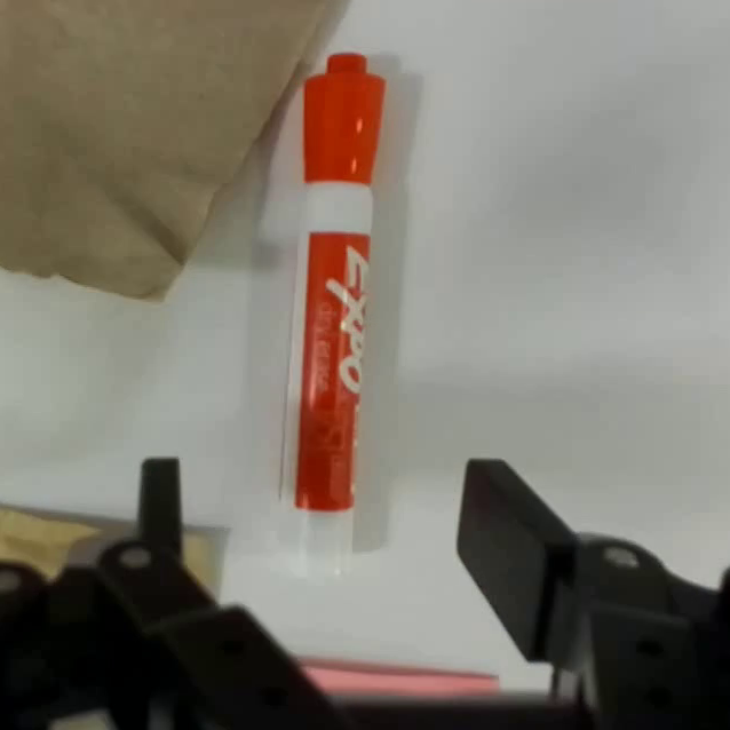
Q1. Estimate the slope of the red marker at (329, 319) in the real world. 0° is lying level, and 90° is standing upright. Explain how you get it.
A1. Ends: upper (346, 54); lower (314, 565)
Axis, lower to upper (right, down, forward): [0.06, -0.99, -0.11]
Up: [0.24, 0.11, -0.96]
Result: 0°

